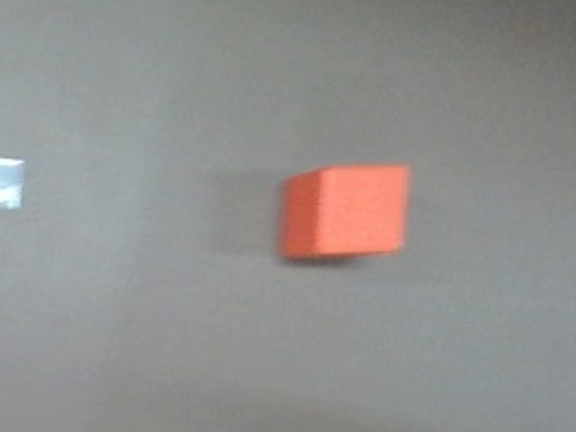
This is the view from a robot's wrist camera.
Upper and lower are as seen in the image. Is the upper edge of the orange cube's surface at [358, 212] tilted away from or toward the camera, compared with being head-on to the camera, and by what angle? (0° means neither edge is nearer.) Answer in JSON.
{"direction": "away", "degrees": 3}

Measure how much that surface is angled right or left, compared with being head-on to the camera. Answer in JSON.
{"direction": "right", "degrees": 31}

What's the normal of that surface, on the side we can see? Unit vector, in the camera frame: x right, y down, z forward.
x=0.45, y=-0.05, z=-0.89

